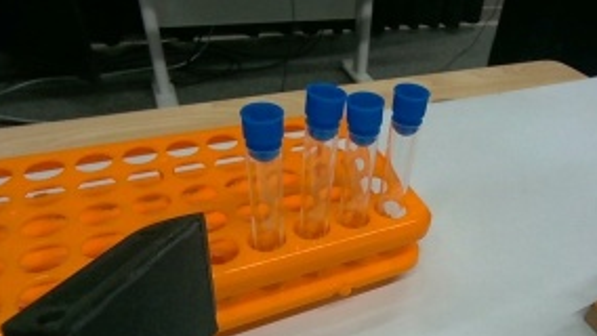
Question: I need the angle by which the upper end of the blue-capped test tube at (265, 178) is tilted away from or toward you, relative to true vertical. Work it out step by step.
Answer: Ends: upper (263, 103); lower (267, 250)
Axis, lower to upper (right, down, forward): x=0.03, y=-0.78, z=-0.62
Up: x=0.00, y=-0.82, z=-0.58
Result: toward me by 3°

